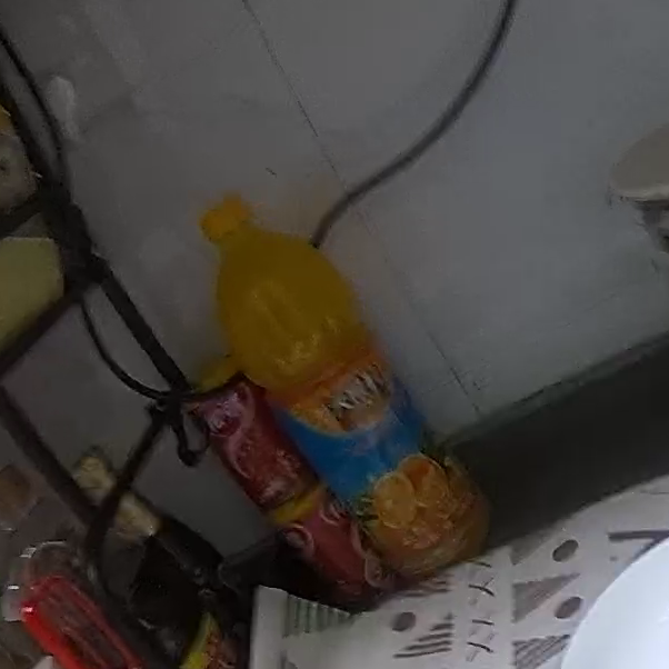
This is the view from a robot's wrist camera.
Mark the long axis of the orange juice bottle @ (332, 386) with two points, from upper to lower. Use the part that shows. (218, 203) and (461, 562)
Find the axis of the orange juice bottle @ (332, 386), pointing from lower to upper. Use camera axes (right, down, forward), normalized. x=-0.56, y=-0.81, z=-0.16
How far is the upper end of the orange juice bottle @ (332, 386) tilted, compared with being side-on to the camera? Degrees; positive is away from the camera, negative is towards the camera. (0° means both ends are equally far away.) -13
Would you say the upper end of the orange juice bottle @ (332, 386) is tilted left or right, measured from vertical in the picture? left
